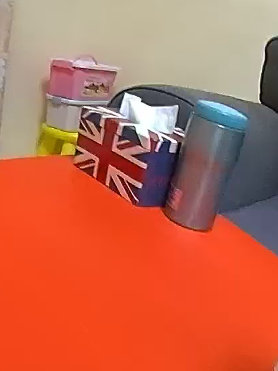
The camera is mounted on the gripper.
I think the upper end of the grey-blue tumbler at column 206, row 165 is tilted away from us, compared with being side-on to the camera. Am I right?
No
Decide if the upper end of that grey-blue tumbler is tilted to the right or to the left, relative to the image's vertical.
Right
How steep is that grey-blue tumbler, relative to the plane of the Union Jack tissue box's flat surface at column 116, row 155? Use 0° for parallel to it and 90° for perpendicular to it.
1 degree
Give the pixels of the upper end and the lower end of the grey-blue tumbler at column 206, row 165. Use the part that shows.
column 225, row 105 and column 185, row 226
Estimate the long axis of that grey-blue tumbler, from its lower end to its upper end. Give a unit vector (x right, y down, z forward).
x=0.24, y=-0.91, z=-0.32
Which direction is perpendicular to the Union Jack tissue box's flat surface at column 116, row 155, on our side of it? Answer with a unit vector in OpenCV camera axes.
x=-0.77, y=0.05, z=-0.64
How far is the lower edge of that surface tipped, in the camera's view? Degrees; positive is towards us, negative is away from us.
-2
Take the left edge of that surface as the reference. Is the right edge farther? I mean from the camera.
No
